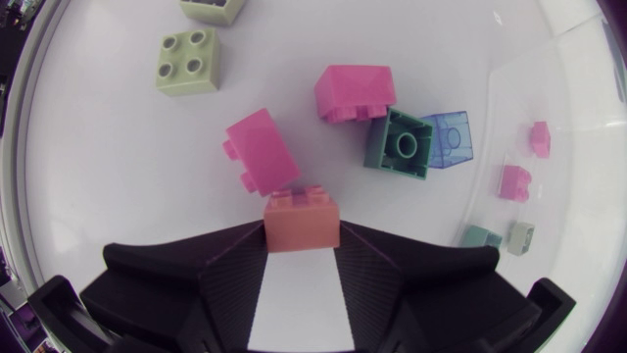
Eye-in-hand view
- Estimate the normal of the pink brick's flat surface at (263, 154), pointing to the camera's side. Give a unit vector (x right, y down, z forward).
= (0.17, 0.09, -0.98)
